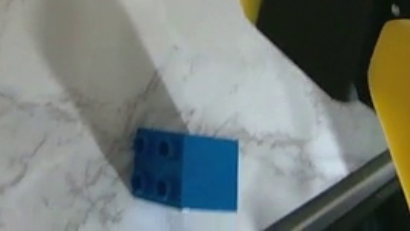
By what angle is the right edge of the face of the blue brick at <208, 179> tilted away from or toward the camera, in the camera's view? Away from the camera by 47°.
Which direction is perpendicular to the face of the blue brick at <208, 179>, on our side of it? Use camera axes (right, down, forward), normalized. x=0.72, y=0.04, z=-0.69
